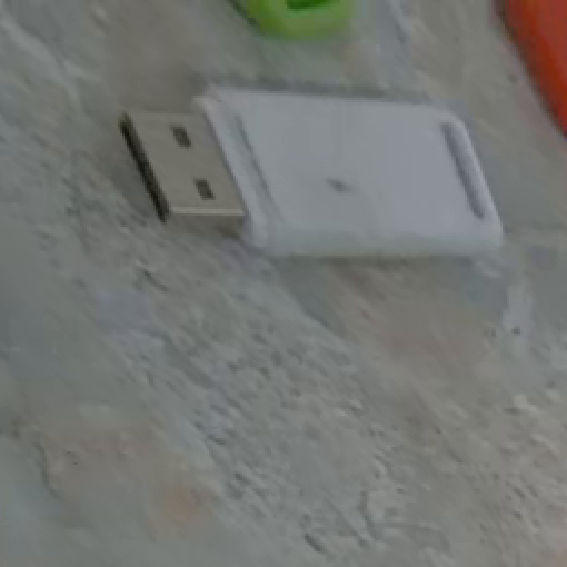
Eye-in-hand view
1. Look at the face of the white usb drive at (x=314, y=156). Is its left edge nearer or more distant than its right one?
Nearer.
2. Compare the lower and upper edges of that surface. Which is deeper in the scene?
The upper edge.
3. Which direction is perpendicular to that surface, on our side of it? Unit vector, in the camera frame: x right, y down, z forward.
x=0.40, y=-0.42, z=-0.81
